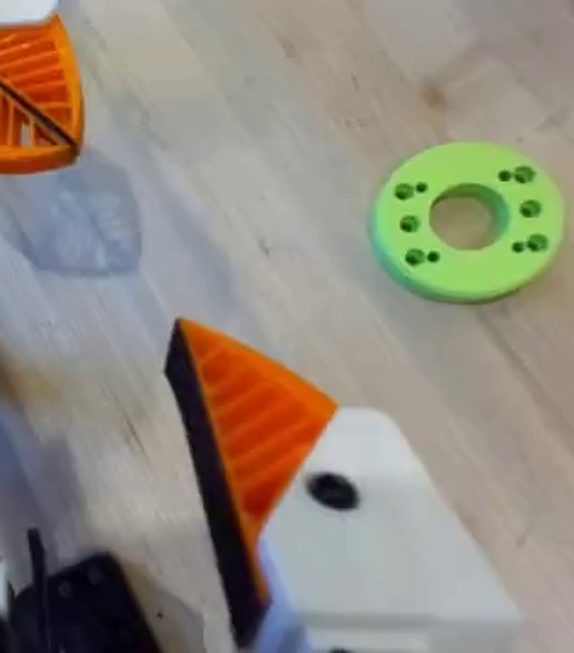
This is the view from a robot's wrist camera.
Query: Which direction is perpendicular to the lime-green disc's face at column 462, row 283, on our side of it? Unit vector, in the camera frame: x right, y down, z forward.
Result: [0.09, -0.15, -0.98]
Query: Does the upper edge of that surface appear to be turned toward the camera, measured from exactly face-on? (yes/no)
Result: no
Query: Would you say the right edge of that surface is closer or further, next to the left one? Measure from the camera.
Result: further
